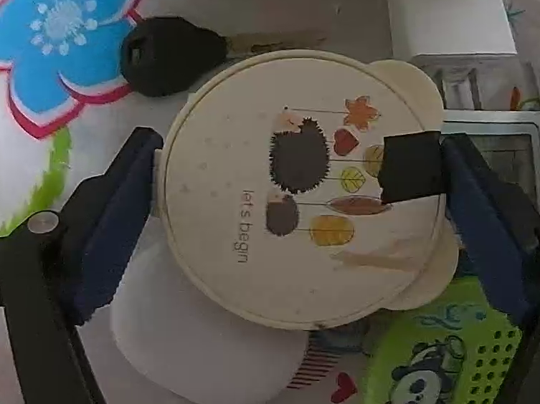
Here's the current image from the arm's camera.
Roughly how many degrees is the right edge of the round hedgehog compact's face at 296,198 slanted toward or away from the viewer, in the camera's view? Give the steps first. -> Normal (right, down, forward): (0.02, -0.08, -1.00)
Result: away by 4 degrees
